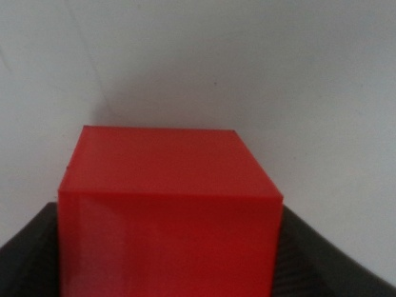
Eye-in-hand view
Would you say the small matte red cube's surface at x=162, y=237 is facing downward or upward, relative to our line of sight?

Down

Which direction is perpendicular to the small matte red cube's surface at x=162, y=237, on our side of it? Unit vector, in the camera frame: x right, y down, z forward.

(0.19, 0.31, -0.93)

